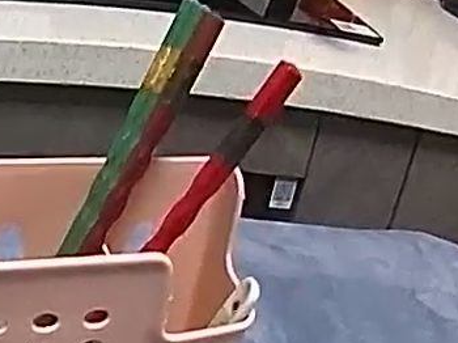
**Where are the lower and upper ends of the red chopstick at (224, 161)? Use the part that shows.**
(150, 255) and (295, 66)

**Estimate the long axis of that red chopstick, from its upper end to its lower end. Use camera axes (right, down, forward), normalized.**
(-0.61, 0.75, 0.25)

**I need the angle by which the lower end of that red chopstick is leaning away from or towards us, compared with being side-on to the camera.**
14 degrees away.

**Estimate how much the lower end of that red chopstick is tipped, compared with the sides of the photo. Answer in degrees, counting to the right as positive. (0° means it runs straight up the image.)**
-37

